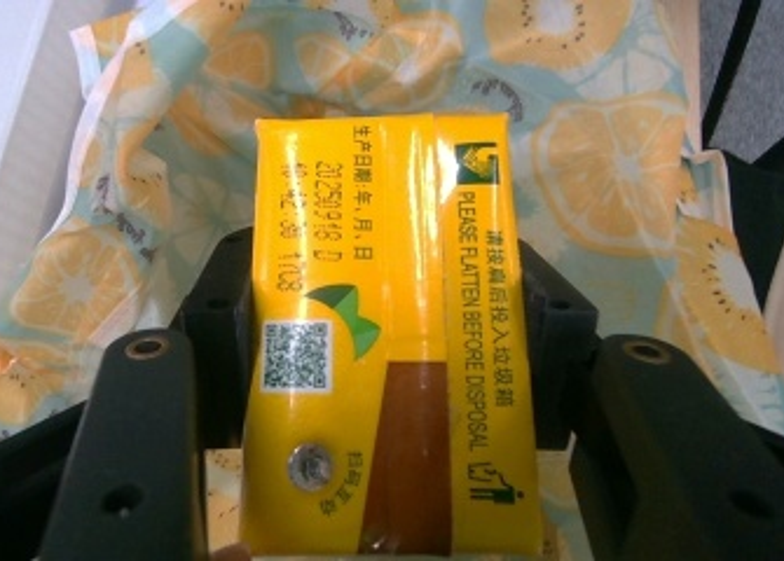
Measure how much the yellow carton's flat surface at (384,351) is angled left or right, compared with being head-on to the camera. Right by 3°.
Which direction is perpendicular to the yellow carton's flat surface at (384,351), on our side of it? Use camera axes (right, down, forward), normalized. [0.07, -0.26, -0.96]
